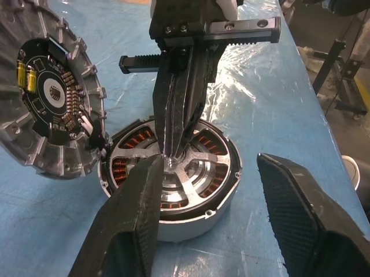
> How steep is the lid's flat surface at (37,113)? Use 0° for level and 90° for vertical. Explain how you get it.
Normal (right, down, forward): (0.97, -0.19, -0.12)
Up: (0.08, -0.73, -0.68)
Result: 73°
